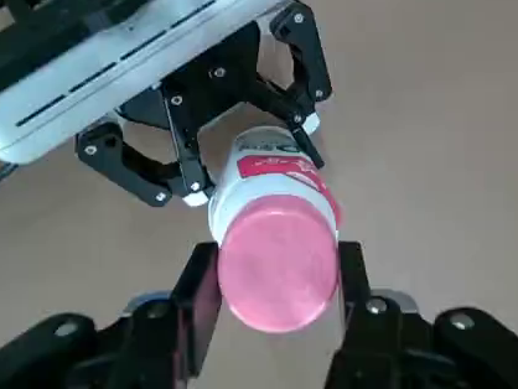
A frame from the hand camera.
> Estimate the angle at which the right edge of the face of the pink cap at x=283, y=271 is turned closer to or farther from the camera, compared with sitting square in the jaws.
farther by 5°
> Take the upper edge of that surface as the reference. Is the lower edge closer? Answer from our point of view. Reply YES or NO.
NO
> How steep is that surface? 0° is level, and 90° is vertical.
7°
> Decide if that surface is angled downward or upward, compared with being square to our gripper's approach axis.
up
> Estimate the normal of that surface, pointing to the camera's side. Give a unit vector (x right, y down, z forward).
[-0.03, 0.09, -1.00]
